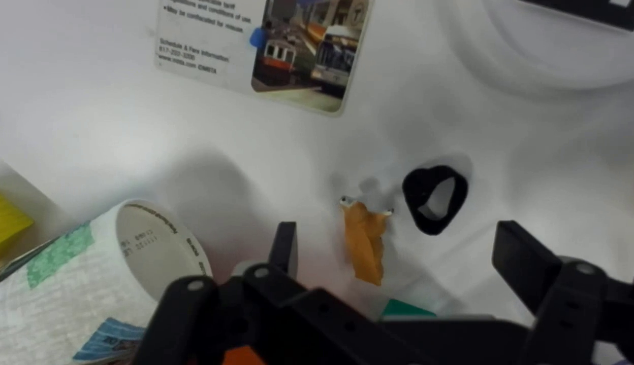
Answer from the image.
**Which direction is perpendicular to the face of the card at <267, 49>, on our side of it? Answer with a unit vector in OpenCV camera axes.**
[-0.06, 0.35, -0.93]

